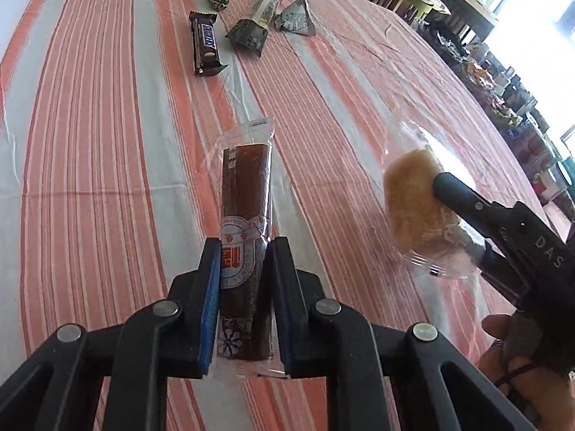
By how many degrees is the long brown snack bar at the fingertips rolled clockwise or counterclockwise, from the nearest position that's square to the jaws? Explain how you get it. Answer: Ends: upper (250, 118); lower (241, 361)
Axis, lower to upper (right, down, forward): [-0.02, -0.94, 0.34]
Fingers: [-0.14, -0.41, 0.90]
Result: 3° clockwise
